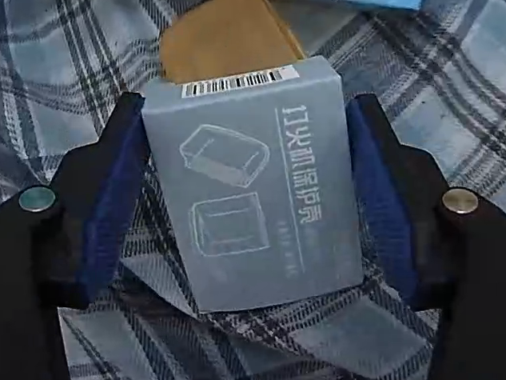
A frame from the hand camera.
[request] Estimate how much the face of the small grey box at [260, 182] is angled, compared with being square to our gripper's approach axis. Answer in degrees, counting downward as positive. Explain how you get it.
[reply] Normal (right, down, forward): x=-0.03, y=0.44, z=-0.90
Fingers: x=-0.02, y=-0.64, z=0.77
Result: -14
